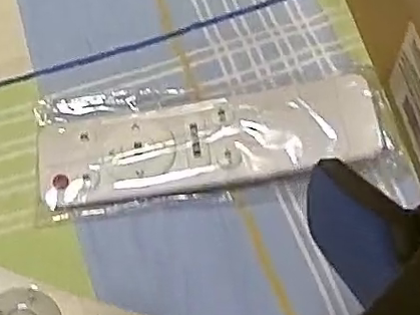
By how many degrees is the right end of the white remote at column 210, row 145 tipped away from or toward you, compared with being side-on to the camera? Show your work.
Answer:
Ends: right column 379, row 107; left column 39, row 176
Axis, left to right (right, down, forward): [0.98, -0.19, -0.01]
Result: 0 deg.
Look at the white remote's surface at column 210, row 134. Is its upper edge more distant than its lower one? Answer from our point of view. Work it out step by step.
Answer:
Normal (right, down, forward): [-0.08, -0.35, -0.94]
Result: Yes.
